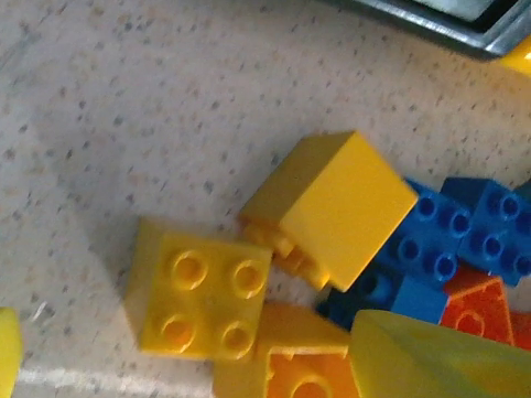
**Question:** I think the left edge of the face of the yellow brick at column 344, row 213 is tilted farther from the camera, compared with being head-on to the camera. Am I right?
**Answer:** no

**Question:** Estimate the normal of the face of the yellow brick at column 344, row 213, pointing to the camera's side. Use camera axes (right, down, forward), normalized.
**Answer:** (0.39, 0.07, -0.92)

